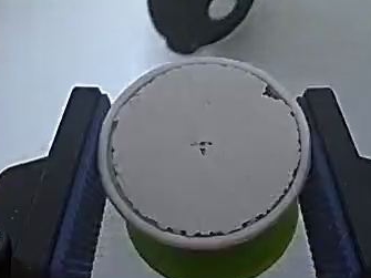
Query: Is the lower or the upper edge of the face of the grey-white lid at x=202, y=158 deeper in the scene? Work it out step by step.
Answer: Normal (right, down, forward): x=-0.12, y=-0.41, z=-0.91
Result: the upper edge
